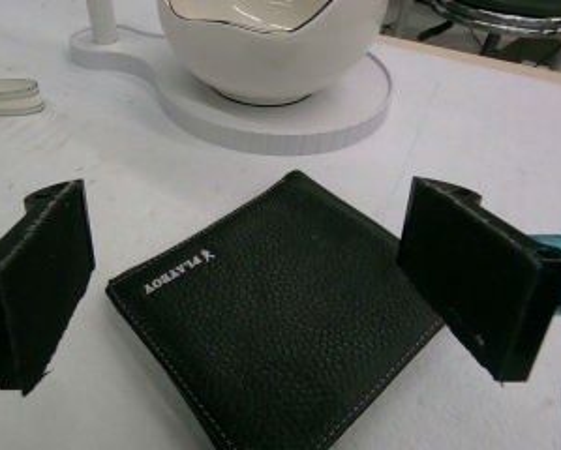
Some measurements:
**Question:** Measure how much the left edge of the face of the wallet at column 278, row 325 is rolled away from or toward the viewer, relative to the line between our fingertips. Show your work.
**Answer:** Normal (right, down, forward): [0.11, -0.70, -0.71]
Line between the fingertips: [0.99, 0.01, 0.17]
Result: 1° away.

